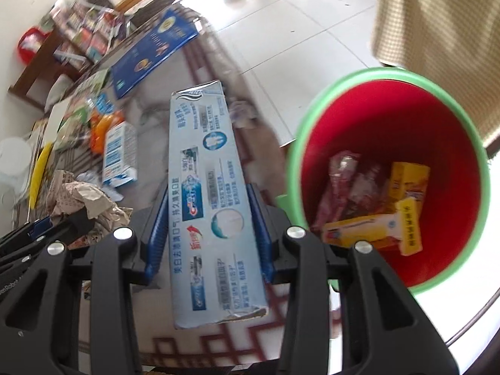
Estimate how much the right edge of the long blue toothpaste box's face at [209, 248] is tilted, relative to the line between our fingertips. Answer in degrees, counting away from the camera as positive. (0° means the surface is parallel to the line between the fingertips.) -13
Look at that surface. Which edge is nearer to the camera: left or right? right
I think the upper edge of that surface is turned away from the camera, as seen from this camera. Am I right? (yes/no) yes
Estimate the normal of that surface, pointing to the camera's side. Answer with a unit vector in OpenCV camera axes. [-0.07, -0.46, -0.89]
